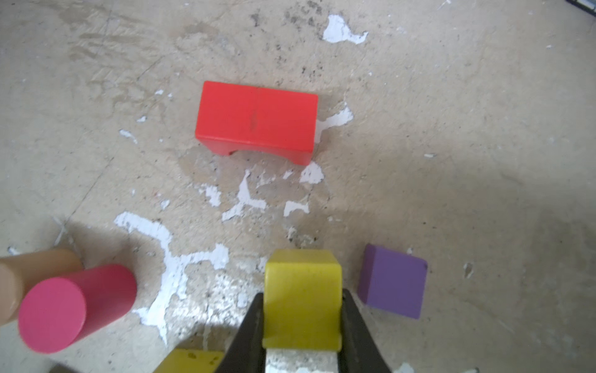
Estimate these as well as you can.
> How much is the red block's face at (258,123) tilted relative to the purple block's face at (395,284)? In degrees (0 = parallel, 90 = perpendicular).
1°
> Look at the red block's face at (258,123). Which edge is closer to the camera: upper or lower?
Lower
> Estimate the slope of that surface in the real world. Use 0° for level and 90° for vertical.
1°
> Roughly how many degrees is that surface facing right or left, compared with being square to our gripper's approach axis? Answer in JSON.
{"direction": "right", "degrees": 1}
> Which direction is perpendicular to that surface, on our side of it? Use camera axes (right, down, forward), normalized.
(0.03, -0.12, -0.99)
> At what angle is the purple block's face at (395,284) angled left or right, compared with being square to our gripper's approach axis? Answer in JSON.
{"direction": "right", "degrees": 1}
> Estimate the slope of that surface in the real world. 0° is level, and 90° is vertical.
1°
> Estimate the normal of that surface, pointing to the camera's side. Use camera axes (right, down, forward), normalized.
(0.02, -0.12, -0.99)
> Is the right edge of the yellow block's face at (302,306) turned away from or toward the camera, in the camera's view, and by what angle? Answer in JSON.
{"direction": "toward", "degrees": 1}
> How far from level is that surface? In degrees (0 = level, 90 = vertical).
5°
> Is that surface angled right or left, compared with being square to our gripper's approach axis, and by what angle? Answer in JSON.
{"direction": "left", "degrees": 4}
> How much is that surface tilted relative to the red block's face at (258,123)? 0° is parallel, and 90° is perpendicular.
4°
